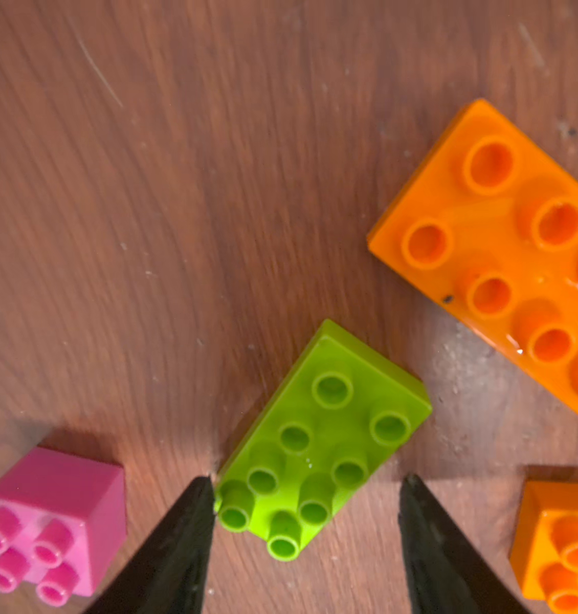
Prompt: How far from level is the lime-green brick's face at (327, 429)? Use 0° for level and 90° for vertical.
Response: 3°

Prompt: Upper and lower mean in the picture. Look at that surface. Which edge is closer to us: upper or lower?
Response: upper

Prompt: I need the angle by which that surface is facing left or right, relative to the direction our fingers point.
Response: left by 7°

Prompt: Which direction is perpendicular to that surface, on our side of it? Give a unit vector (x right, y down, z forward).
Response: x=-0.19, y=0.32, z=-0.93

